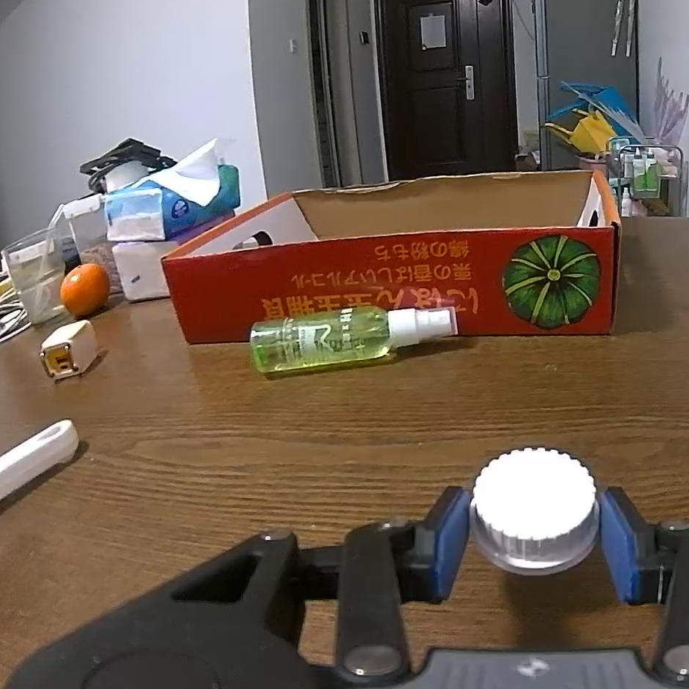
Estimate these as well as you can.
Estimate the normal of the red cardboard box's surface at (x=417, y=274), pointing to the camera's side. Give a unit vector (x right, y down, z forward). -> [-0.34, 0.49, -0.80]
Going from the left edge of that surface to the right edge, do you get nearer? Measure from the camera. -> Yep
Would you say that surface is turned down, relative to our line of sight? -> Yep
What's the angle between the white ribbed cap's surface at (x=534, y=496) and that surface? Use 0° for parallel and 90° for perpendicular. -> 90°
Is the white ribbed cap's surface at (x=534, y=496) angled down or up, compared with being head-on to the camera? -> Up
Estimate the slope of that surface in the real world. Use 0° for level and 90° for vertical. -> 3°
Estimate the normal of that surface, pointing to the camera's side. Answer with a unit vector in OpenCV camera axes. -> [-0.17, -0.88, -0.45]
